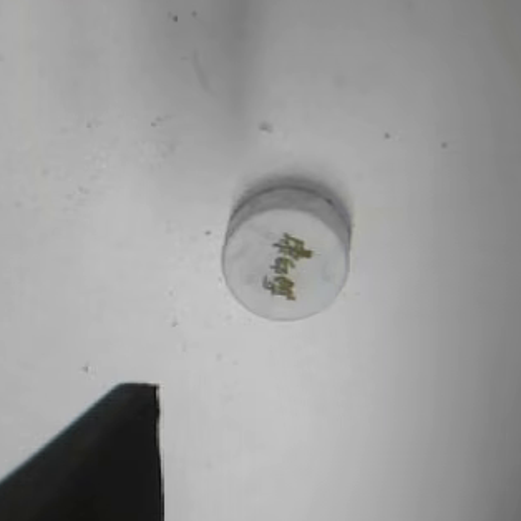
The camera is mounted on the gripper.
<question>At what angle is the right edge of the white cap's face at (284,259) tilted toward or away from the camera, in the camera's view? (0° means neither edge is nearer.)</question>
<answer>Toward the camera by 3 deg.</answer>
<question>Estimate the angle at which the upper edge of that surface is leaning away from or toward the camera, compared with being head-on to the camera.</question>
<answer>Toward the camera by 23 deg.</answer>
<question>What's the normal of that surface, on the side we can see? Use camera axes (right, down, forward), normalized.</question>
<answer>x=-0.08, y=0.39, z=-0.92</answer>
